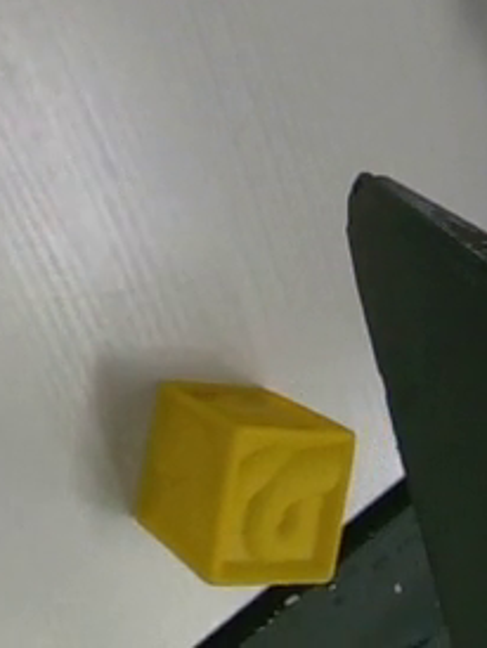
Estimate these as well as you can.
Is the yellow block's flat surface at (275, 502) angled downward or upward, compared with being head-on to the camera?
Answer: downward
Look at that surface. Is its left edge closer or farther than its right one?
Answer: closer
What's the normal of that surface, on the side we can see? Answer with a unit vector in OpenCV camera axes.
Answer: (0.55, 0.25, -0.79)
